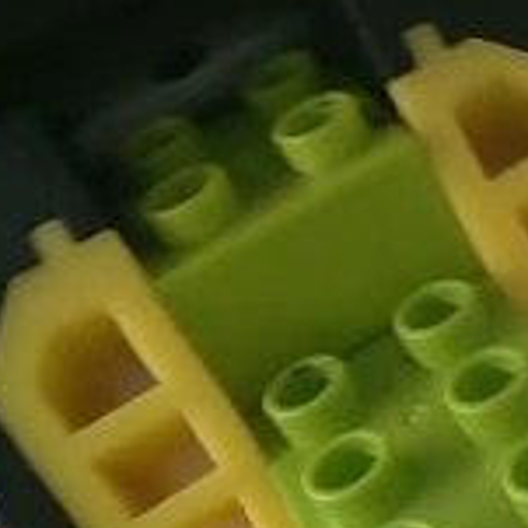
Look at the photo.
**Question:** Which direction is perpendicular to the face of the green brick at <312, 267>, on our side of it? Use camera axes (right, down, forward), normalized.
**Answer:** (0.12, 0.29, -0.95)

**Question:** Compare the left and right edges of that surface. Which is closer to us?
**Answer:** The left edge

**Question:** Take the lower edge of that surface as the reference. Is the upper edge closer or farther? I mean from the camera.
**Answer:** Closer

